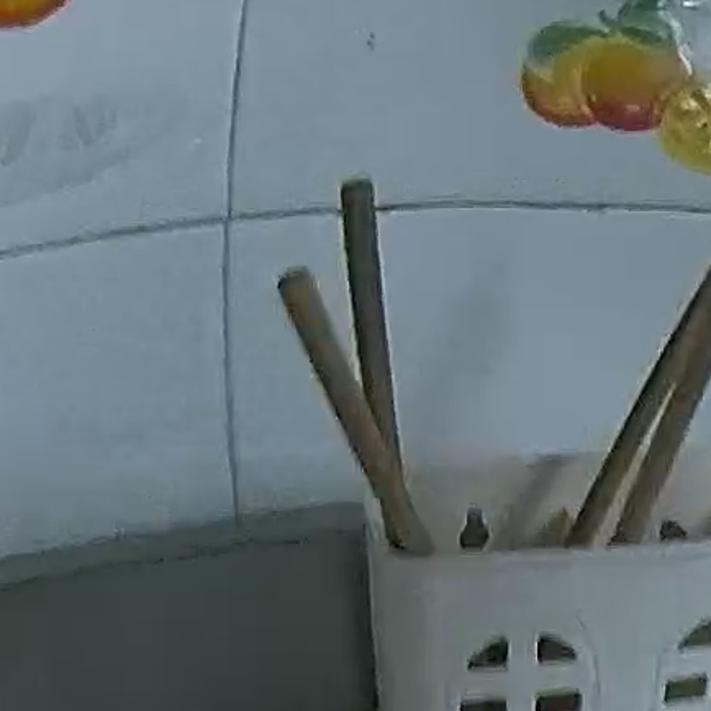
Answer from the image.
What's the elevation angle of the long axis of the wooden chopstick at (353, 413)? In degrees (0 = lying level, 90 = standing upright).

58 deg.

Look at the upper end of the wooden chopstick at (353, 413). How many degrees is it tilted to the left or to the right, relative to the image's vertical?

To the left by 25 deg.

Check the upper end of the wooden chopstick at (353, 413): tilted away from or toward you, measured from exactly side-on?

Toward me.

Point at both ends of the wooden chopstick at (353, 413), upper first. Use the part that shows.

(289, 270) and (422, 556)

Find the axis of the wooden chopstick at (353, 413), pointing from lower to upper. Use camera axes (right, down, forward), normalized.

[-0.33, -0.72, -0.61]

